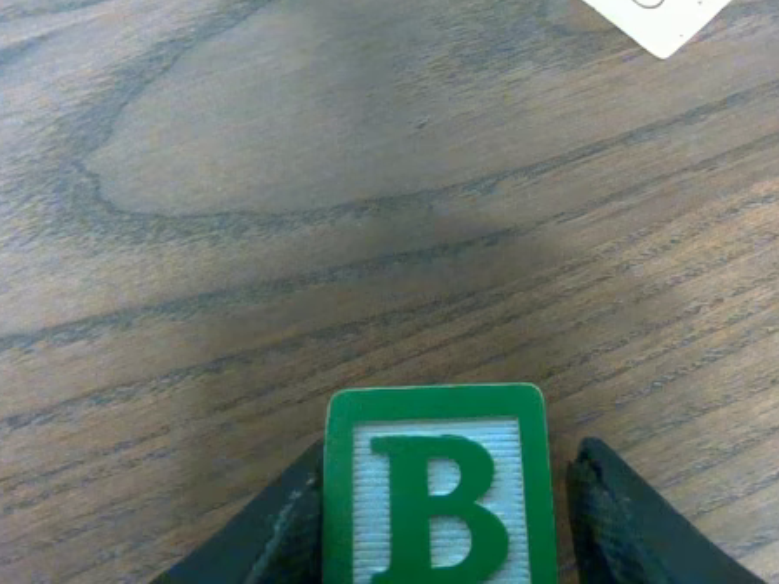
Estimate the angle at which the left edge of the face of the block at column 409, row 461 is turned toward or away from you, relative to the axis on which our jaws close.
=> Away from me by 2°
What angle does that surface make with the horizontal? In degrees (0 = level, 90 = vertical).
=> 2°
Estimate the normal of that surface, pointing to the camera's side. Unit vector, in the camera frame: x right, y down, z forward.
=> (-0.13, -0.28, -0.95)
